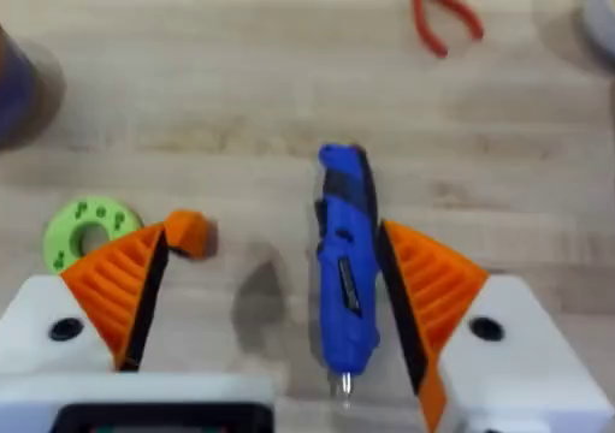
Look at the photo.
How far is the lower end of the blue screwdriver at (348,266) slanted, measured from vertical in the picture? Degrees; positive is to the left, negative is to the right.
0

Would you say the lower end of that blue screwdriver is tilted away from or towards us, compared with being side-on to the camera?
Towards.

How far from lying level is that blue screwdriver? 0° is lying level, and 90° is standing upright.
3 degrees.

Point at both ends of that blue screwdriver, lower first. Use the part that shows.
(347,397) and (348,144)

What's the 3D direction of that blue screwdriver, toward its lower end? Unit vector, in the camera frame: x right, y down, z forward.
x=-0.03, y=0.96, z=-0.29

